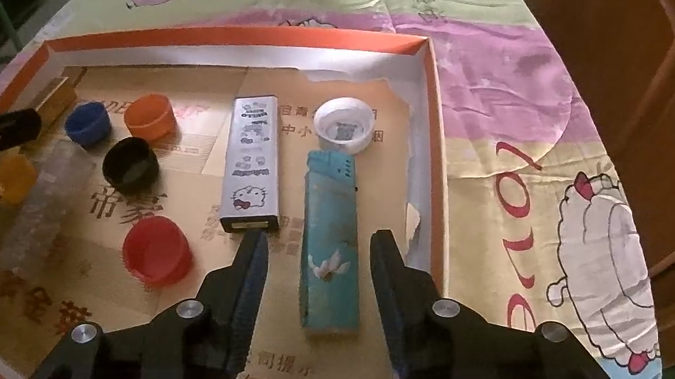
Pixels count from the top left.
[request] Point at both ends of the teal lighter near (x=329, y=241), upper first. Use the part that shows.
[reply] (x=330, y=144) and (x=328, y=337)
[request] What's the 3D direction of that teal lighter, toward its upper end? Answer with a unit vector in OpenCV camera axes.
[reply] [0.00, -0.87, 0.49]
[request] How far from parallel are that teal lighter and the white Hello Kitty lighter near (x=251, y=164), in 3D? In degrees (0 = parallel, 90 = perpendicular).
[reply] 9 degrees
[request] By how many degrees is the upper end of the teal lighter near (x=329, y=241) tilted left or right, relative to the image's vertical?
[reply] 1 degree right
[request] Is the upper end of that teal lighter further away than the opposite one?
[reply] yep
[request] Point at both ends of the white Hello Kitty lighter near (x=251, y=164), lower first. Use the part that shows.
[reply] (x=251, y=233) and (x=254, y=94)
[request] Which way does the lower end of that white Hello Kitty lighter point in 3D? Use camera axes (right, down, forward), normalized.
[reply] [0.13, 0.81, -0.57]
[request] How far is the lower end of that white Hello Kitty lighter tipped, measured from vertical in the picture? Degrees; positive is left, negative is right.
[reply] 1
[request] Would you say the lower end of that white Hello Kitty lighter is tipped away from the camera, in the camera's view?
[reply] nope
